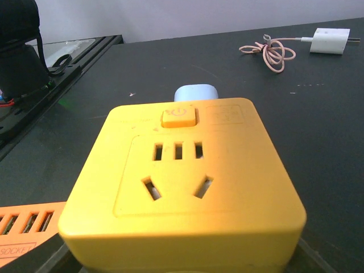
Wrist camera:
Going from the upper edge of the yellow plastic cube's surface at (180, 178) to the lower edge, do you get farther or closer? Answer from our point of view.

closer

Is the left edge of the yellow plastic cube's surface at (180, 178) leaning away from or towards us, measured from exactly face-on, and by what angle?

away by 5 degrees

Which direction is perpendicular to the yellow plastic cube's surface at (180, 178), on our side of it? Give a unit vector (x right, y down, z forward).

x=-0.06, y=-0.75, z=-0.66

